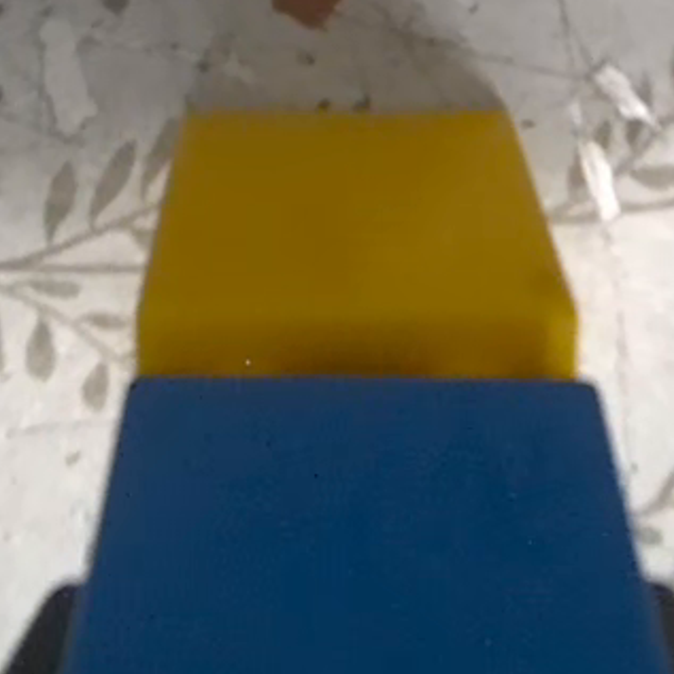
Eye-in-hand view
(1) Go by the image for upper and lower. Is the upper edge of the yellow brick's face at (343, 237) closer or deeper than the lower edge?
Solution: Deeper.
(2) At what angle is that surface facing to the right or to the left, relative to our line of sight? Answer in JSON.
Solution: {"direction": "left", "degrees": 4}
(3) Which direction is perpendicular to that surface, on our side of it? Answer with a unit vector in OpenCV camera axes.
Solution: [-0.03, -0.85, -0.53]
